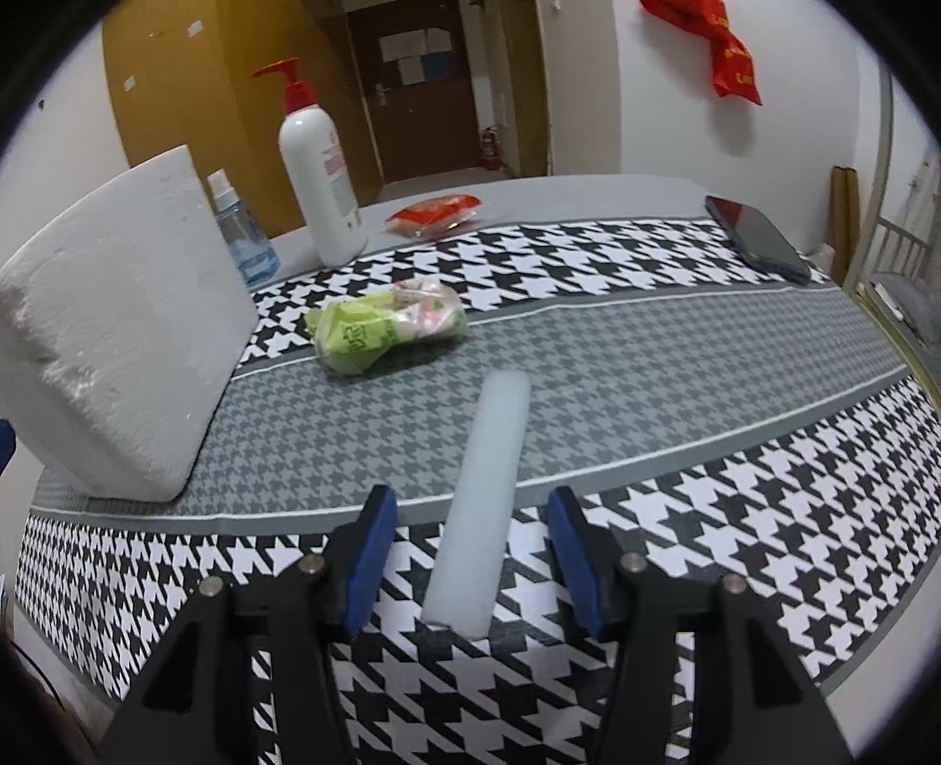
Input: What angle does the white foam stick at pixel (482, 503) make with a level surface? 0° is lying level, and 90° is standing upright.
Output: 2°.
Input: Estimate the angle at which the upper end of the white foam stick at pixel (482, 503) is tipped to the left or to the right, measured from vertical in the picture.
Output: 13° right.
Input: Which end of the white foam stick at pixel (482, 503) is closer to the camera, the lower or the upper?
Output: Lower.
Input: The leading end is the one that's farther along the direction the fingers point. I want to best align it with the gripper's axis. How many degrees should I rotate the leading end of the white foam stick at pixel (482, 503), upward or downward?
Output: Turn it 39° down.
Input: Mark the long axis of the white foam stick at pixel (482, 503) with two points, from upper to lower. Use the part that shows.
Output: (511, 369) and (451, 635)
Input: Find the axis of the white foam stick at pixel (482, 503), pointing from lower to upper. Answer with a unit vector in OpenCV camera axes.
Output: [0.22, -0.76, 0.62]
